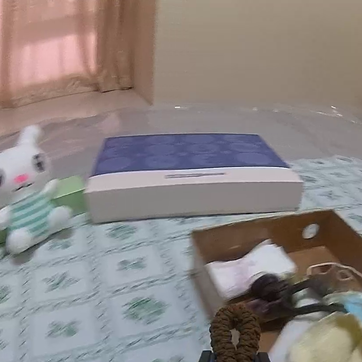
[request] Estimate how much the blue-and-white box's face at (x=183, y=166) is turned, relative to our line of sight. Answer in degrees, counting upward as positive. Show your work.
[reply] Normal (right, down, forward): (0.00, -0.90, -0.43)
Result: 67
